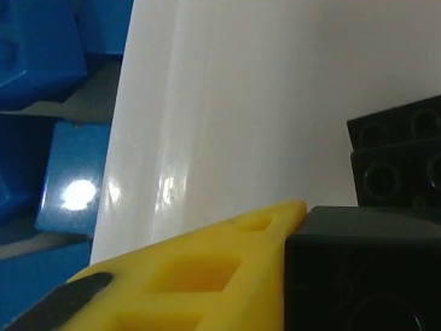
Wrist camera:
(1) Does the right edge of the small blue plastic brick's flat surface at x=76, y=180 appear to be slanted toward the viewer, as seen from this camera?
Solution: Yep
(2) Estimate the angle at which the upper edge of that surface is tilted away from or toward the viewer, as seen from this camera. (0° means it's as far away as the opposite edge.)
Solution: Toward the viewer by 2 degrees
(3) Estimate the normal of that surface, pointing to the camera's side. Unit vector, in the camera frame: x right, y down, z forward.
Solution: (-0.41, 0.03, -0.91)
